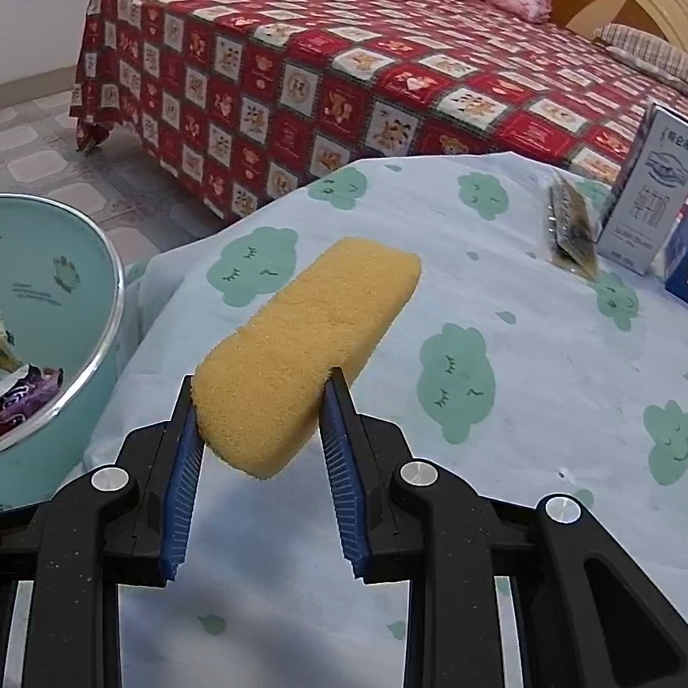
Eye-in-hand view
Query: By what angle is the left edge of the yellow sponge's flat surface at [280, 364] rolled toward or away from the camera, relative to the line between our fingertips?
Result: Away by 1°
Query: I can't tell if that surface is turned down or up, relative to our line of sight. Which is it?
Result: Up
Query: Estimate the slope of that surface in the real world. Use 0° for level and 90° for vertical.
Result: 7°
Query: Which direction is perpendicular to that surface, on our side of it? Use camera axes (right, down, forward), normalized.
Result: (0.11, -0.66, -0.75)
